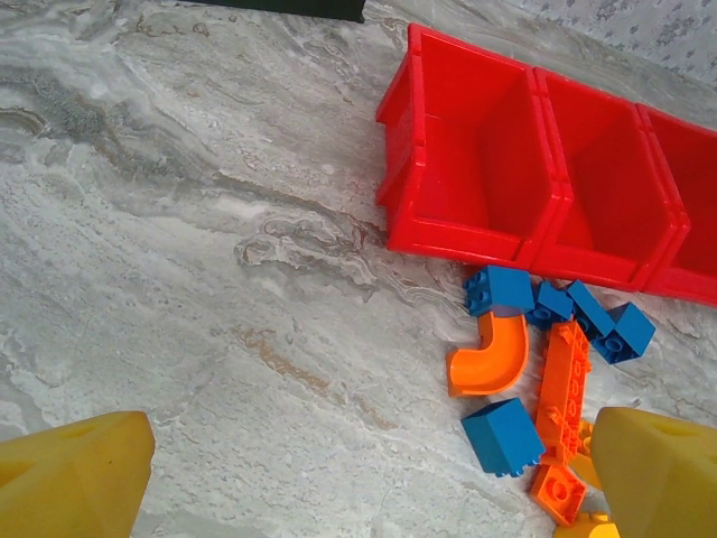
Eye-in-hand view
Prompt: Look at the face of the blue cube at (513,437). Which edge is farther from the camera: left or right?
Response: right

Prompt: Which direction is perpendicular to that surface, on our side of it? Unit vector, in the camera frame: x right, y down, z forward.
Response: x=0.26, y=-0.39, z=-0.88

